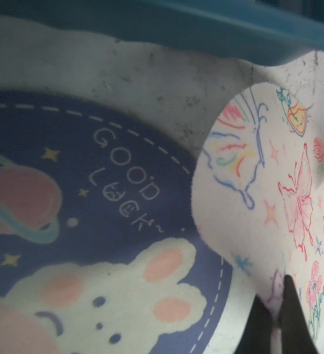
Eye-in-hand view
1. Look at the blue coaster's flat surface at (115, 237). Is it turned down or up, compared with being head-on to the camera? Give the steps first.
Normal (right, down, forward): (-0.02, 0.09, -1.00)
Result: Down.
